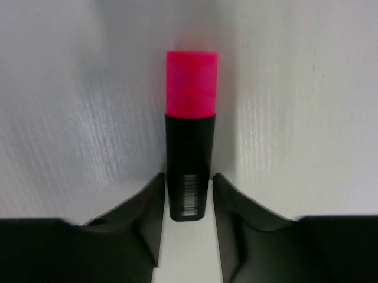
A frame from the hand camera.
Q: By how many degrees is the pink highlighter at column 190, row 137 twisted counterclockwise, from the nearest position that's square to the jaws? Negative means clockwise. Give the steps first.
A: Ends: upper column 193, row 51; lower column 186, row 221
Axis, lower to upper (right, down, forward): (0.04, -0.92, -0.40)
Fingers: (0.00, -0.75, 0.67)
Result: -3
